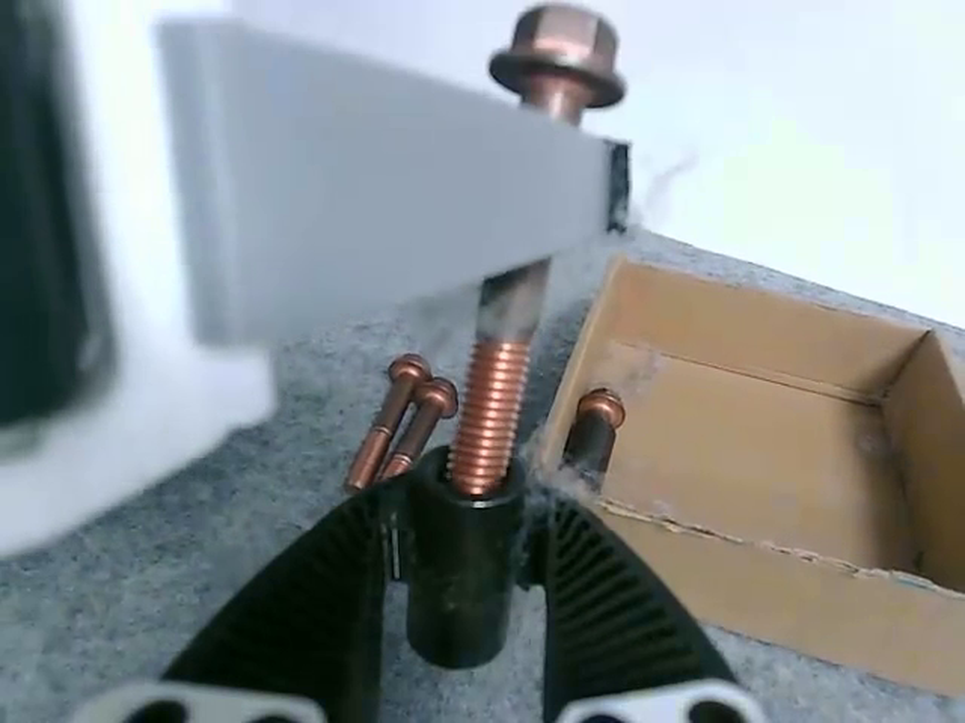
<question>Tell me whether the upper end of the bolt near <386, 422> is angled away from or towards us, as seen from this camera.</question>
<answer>Away from us</answer>
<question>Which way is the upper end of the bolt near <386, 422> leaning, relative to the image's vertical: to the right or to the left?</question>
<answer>To the right</answer>
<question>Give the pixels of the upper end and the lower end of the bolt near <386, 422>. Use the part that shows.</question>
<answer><416, 354> and <354, 492></answer>
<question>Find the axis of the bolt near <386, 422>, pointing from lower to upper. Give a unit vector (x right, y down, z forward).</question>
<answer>[0.21, -0.64, 0.74]</answer>
